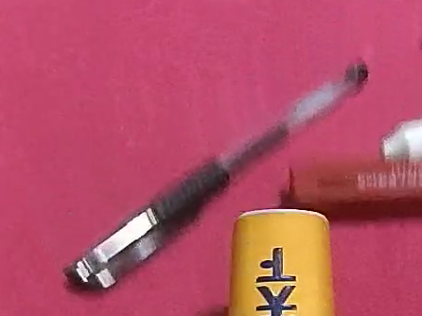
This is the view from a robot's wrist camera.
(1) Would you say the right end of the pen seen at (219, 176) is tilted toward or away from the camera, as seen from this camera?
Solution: Away
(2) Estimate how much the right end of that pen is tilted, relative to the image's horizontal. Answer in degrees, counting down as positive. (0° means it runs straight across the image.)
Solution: -38
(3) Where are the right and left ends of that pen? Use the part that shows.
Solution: (366, 65) and (74, 290)
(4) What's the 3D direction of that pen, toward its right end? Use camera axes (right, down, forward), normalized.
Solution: (0.70, -0.51, 0.50)
